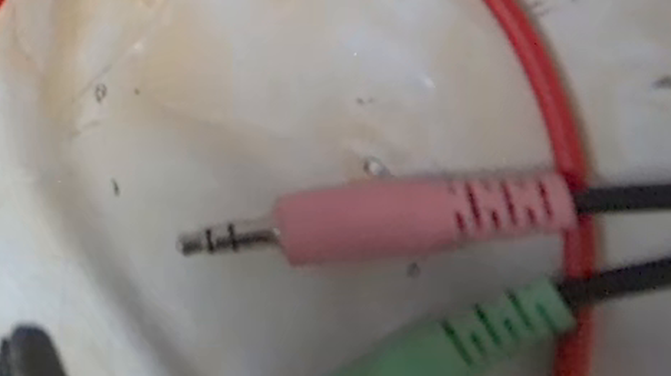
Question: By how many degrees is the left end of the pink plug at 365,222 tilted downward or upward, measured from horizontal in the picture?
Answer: 6 deg down

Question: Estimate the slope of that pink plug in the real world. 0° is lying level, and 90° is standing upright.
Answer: 3 deg

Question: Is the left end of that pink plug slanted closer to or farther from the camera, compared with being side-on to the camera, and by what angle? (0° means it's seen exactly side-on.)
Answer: 4 deg farther

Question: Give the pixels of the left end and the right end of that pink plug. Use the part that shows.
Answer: 180,242 and 574,200

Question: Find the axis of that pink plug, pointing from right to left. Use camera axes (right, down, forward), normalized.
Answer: x=-0.98, y=0.17, z=0.08

